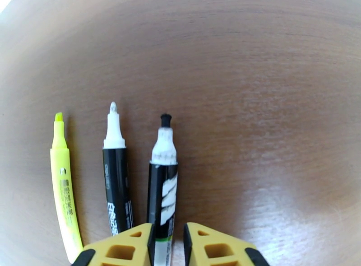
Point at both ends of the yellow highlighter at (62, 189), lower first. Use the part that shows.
(78, 262) and (60, 112)
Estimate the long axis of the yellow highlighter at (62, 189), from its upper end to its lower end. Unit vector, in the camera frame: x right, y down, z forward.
(0.03, 1.00, -0.06)
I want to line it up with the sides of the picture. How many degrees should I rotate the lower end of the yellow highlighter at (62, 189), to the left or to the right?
turn it 7 deg left
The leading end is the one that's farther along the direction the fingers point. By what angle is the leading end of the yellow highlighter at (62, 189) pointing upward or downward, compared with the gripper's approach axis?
60 deg up
